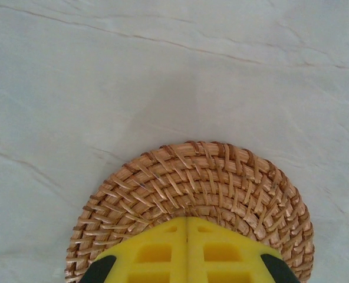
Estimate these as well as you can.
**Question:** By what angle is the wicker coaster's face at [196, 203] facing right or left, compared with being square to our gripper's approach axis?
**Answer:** 6 deg right

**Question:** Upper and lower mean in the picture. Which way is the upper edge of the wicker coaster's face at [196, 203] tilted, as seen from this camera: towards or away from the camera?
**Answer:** Towards

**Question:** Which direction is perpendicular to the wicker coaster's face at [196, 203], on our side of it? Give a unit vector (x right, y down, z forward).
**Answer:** (0.06, 0.19, -0.98)

